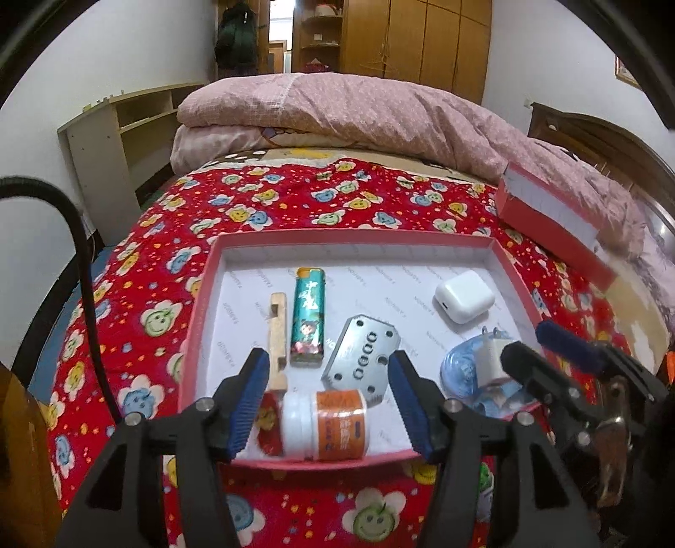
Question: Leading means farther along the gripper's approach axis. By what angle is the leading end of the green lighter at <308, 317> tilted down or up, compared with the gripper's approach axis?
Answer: 36° up.

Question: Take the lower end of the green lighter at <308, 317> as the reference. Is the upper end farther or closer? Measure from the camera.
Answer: Farther.

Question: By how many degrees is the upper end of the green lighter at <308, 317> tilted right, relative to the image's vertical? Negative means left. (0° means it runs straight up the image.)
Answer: 1

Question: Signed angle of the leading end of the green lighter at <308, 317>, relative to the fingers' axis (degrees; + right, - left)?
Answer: -2

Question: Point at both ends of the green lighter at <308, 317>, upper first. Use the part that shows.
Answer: <309, 267> and <307, 366>

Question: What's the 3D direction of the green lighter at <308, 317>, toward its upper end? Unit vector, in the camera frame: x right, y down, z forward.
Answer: (-0.05, -0.75, 0.66)

